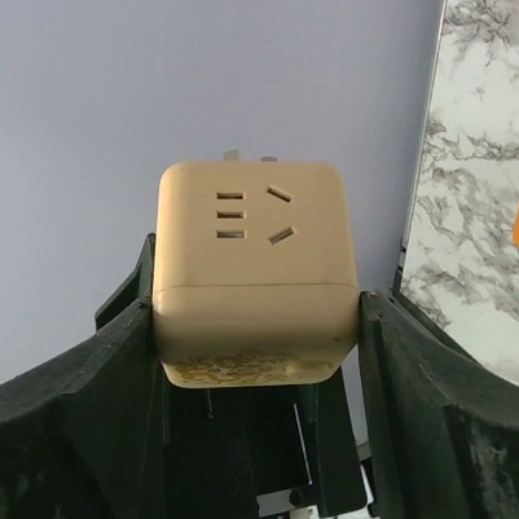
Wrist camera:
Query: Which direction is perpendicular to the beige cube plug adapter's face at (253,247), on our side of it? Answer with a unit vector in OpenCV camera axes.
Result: [0.05, -0.44, -0.90]
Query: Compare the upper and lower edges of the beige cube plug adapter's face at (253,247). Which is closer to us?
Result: Lower.
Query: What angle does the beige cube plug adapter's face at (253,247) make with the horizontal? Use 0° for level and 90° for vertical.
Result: 81 degrees.
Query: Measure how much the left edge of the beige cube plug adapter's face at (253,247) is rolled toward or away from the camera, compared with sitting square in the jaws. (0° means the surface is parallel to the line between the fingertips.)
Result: Toward by 7 degrees.
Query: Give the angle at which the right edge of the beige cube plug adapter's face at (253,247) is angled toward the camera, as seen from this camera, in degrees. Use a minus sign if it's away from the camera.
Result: -3
